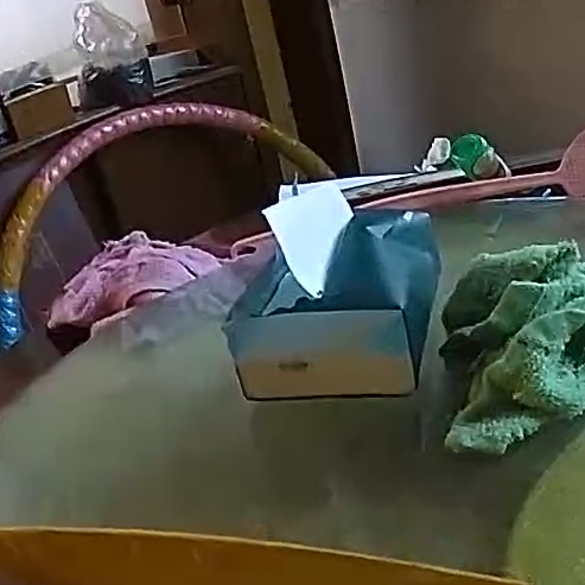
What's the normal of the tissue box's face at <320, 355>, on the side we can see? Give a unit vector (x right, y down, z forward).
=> (-0.21, 0.39, -0.90)
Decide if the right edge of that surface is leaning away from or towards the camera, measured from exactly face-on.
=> towards the camera
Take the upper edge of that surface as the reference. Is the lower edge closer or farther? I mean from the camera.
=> farther
